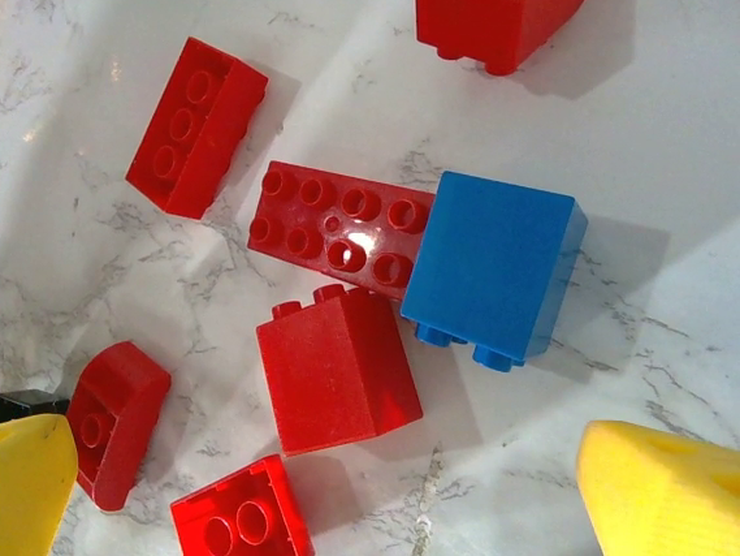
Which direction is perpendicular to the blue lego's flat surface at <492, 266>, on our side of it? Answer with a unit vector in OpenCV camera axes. [-0.46, -0.06, -0.89]
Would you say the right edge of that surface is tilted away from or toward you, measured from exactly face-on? toward
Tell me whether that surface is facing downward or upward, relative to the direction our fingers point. up
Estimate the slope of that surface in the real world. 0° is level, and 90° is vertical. 1°
